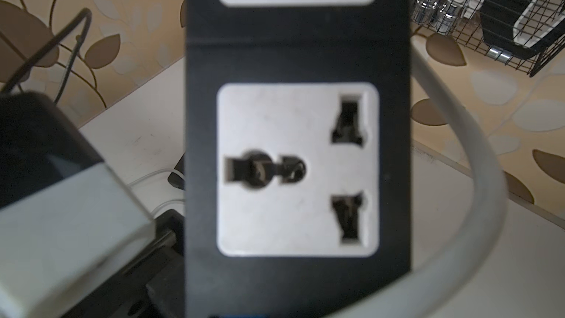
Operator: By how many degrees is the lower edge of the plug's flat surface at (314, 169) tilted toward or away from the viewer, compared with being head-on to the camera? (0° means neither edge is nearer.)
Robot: 4° toward the viewer
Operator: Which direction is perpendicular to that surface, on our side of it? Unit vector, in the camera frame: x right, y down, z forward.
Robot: [-0.04, -0.11, -0.99]
